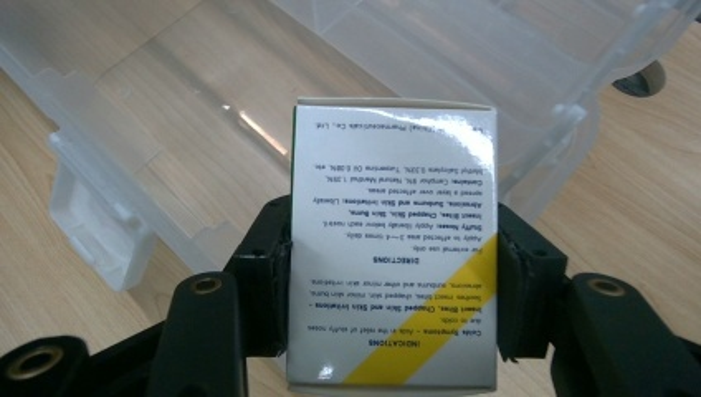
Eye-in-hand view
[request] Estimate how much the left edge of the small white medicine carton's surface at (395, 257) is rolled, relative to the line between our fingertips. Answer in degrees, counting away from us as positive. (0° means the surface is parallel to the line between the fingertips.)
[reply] 1
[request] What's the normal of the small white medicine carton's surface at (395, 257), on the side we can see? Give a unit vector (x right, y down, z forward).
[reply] (-0.01, -0.10, -0.99)
